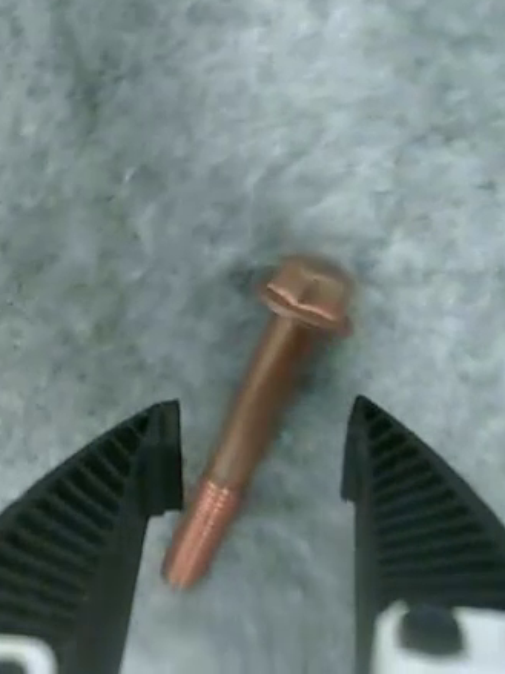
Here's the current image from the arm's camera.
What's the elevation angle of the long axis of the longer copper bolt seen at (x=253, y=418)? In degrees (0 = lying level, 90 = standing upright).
6°

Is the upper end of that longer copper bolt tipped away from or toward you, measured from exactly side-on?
toward

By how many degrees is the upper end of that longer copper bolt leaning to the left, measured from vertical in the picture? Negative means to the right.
-25

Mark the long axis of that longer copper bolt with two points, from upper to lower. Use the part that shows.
(x=325, y=260) and (x=175, y=588)

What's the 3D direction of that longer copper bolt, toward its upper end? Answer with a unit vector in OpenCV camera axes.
(0.38, -0.87, -0.32)

